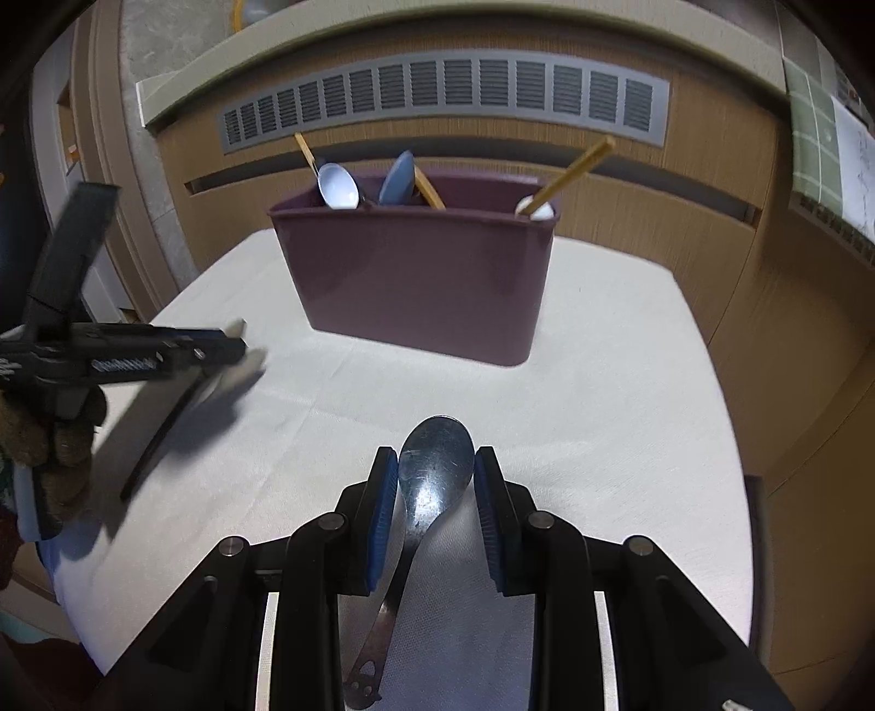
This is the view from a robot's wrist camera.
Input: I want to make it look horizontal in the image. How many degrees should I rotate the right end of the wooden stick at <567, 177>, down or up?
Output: turn it 38 degrees down
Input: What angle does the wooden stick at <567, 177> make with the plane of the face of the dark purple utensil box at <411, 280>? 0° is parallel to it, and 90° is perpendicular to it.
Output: 27 degrees
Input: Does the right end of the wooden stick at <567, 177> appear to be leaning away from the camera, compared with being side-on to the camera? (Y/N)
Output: N
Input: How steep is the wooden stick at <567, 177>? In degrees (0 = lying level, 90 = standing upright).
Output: 45 degrees
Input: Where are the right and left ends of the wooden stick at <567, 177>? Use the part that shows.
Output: <615, 140> and <520, 215>
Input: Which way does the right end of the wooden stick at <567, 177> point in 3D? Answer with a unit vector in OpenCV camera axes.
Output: x=0.31, y=-0.09, z=-0.95
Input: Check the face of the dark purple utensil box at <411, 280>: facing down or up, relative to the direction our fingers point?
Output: down
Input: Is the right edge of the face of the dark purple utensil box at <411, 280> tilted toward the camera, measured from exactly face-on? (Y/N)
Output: Y
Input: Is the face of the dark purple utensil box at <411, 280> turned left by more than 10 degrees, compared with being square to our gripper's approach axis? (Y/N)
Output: Y
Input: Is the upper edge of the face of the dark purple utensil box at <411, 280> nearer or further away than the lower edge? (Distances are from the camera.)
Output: nearer
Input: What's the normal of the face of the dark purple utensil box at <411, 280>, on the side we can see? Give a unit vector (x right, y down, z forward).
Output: x=-0.32, y=0.68, z=-0.66
